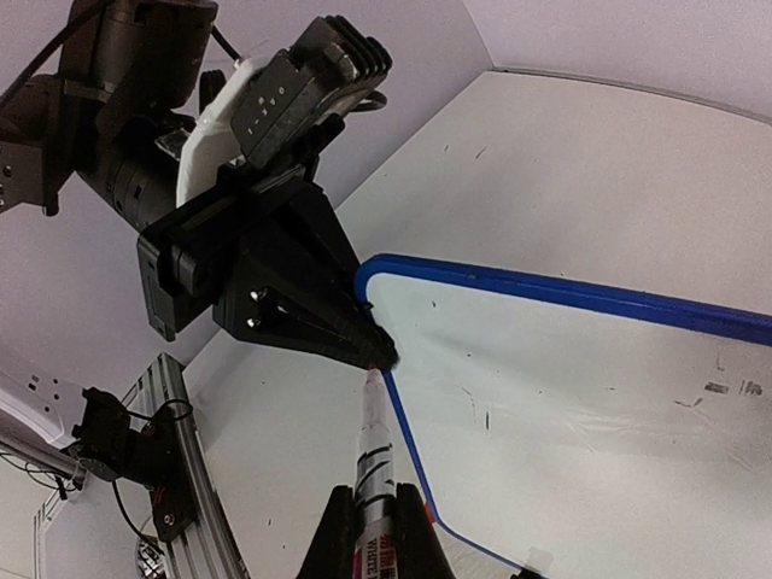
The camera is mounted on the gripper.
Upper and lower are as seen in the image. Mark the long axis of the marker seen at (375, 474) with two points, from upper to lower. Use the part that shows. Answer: (373, 369) and (376, 578)
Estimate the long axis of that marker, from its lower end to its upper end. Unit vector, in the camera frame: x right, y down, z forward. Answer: x=-0.03, y=-0.43, z=0.90
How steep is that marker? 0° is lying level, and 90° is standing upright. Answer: 20 degrees
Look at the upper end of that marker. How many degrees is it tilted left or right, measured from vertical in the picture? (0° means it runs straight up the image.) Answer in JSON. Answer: {"direction": "left", "degrees": 1}
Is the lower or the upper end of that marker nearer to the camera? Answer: lower
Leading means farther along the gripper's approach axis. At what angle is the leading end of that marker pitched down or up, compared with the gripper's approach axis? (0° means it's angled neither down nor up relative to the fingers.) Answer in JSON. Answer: {"direction": "down", "degrees": 1}
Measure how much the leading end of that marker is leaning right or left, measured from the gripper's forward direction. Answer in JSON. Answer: {"direction": "left", "degrees": 1}
